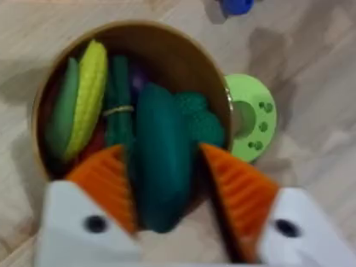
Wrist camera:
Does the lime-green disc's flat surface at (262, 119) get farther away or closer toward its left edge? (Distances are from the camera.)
Closer.
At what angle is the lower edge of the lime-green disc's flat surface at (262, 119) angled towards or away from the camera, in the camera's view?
0 deg.
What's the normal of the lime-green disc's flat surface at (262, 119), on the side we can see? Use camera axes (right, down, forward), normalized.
x=0.45, y=0.03, z=-0.89
